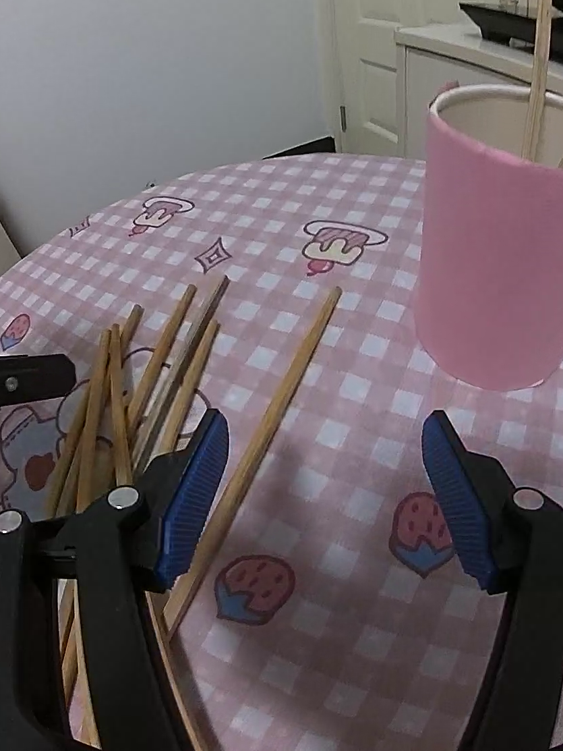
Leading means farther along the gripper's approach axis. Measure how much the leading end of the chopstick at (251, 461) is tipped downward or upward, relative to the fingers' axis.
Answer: 36 deg upward
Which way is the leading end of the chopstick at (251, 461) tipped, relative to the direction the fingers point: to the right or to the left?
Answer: To the right
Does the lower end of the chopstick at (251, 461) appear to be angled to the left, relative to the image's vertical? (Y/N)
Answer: Y
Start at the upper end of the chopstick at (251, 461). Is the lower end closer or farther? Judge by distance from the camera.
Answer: Closer
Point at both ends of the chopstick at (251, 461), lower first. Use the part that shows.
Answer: (165, 631) and (338, 287)
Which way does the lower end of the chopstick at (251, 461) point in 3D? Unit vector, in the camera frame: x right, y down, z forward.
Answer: x=-0.41, y=0.80, z=-0.44
